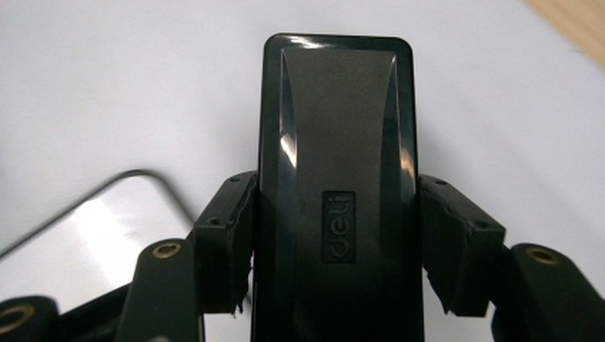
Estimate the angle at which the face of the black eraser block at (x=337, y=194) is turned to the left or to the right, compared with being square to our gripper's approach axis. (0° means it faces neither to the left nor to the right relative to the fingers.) Left by 1°
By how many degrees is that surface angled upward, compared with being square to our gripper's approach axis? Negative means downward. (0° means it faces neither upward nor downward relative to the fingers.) 25
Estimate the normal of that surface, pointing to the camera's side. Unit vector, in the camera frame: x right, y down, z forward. [-0.01, -0.12, -0.99]
